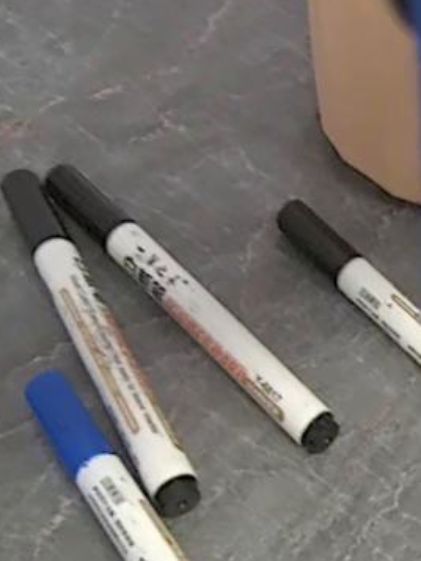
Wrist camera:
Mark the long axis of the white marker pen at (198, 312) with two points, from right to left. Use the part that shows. (331, 443) and (53, 169)
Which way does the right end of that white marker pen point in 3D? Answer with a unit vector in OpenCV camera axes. [0.63, 0.58, -0.52]
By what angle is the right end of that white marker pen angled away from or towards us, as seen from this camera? 32° towards us
